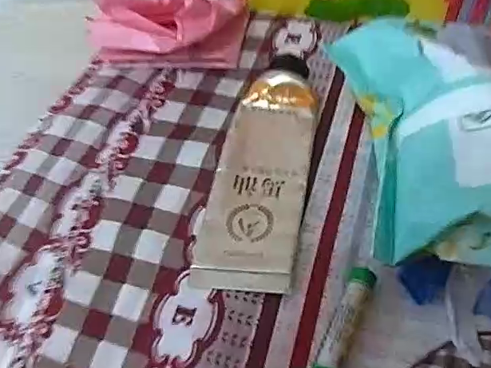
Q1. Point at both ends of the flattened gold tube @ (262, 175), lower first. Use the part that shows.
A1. (239, 295) and (291, 55)

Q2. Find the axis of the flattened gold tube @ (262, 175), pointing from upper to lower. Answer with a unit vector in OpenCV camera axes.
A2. (-0.19, 0.86, -0.48)

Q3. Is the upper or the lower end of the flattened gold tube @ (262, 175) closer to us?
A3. the lower end

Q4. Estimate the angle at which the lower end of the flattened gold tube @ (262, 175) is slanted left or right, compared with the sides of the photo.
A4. left by 12°

